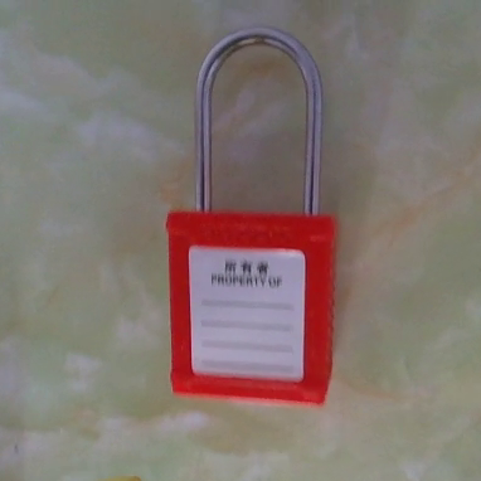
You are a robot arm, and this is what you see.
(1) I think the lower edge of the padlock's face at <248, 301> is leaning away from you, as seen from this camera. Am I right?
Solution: yes
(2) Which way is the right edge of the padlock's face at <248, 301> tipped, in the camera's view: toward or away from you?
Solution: toward me
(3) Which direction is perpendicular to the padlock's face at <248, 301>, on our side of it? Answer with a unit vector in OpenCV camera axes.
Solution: [-0.24, 0.08, -0.97]
